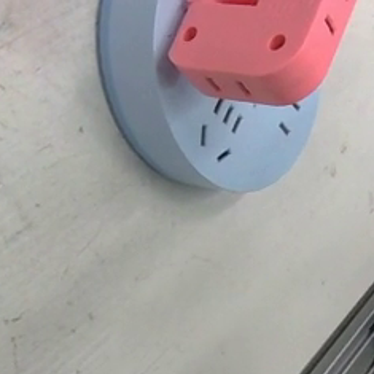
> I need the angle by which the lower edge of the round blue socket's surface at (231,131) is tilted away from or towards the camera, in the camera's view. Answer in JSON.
{"direction": "away", "degrees": 7}
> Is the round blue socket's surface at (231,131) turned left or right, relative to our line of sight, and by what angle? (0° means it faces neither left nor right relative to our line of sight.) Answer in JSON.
{"direction": "right", "degrees": 48}
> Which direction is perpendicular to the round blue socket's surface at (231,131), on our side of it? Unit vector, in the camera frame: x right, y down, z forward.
x=0.69, y=0.13, z=-0.71
